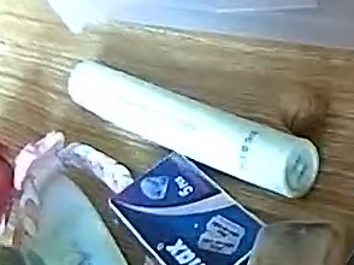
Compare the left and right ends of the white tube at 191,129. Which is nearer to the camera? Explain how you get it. Ends: right 316,176; left 70,76
Axis, left to right (right, down, forward): [0.61, 0.23, -0.76]
Result: right
